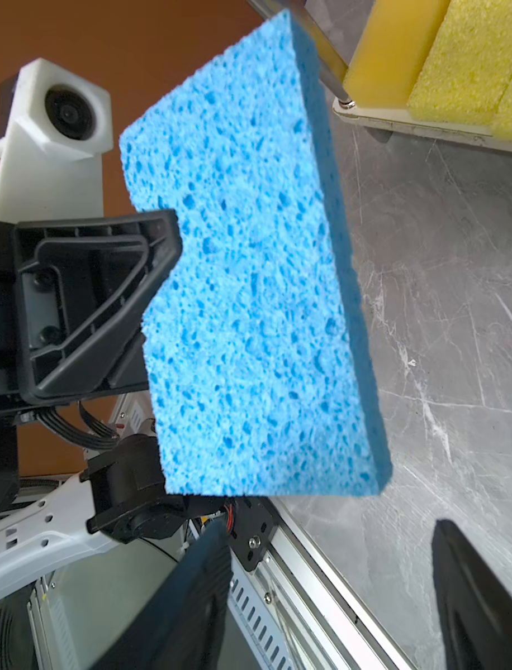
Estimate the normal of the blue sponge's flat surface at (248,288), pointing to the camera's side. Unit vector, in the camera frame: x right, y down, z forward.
(-0.62, 0.06, -0.78)
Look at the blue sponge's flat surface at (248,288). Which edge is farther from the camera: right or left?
the left edge
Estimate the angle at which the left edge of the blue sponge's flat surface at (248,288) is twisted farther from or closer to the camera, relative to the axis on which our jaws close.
28 degrees farther from the camera
